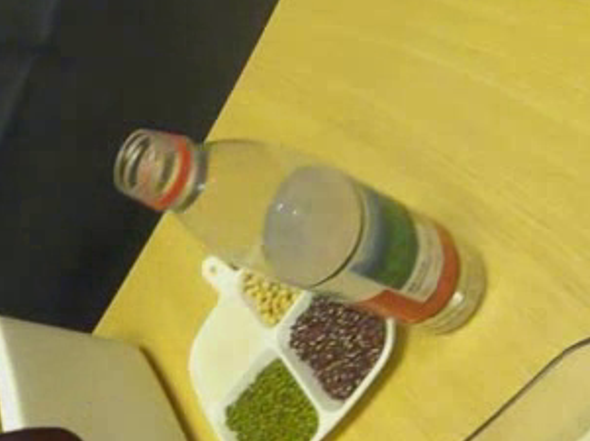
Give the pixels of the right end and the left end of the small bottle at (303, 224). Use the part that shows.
(478, 305) and (117, 158)
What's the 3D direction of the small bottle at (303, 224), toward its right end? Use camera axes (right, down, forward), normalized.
(0.79, 0.33, 0.52)
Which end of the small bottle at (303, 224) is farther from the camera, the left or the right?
the right end
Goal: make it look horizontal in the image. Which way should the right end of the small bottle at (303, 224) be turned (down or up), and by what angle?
turn it up by 22 degrees
